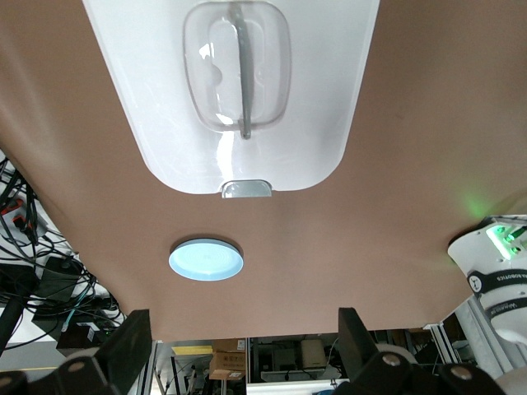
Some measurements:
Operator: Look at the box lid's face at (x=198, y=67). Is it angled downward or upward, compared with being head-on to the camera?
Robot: Down.
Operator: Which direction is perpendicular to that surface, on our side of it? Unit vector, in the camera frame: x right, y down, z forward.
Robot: (0.05, 0.73, -0.68)
